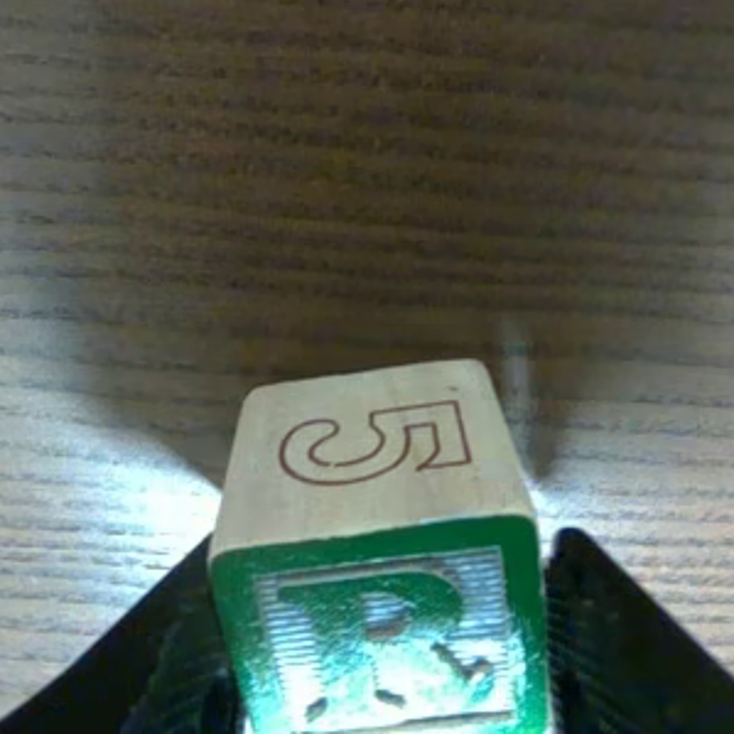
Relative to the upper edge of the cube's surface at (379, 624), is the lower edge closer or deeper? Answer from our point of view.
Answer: deeper
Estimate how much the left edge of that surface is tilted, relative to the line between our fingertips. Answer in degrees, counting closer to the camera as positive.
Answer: 2
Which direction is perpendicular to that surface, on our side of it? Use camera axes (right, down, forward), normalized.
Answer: [0.01, 0.39, -0.92]
